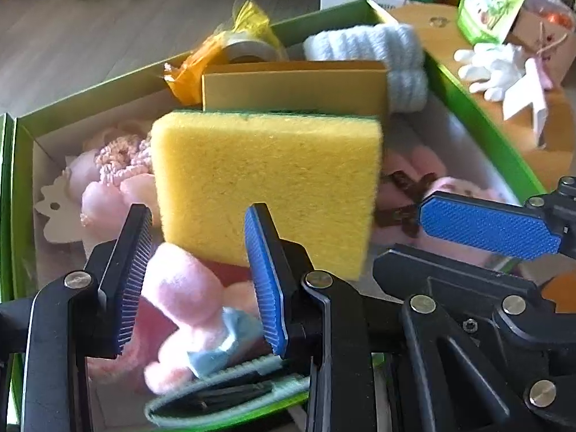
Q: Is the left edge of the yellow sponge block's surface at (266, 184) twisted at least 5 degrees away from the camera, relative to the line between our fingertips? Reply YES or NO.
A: YES
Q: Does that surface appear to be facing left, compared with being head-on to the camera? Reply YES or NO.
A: YES
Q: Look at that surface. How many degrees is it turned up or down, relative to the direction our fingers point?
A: 1 degree up
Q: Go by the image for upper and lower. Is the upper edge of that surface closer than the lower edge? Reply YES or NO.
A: YES
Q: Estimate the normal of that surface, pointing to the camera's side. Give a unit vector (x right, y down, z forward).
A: [-0.17, 0.46, -0.87]
